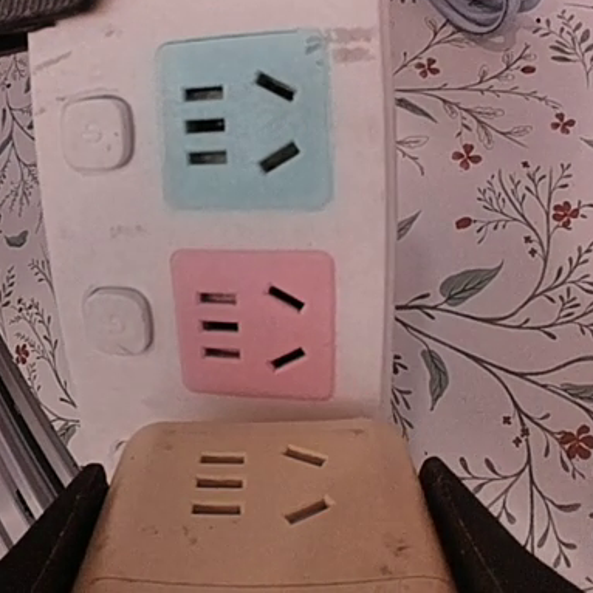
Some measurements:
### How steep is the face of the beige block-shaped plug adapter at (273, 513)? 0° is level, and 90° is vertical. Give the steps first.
Normal (right, down, forward): [0.00, -0.91, -0.42]
Up: [-0.34, -0.26, -0.90]
Result: 52°.

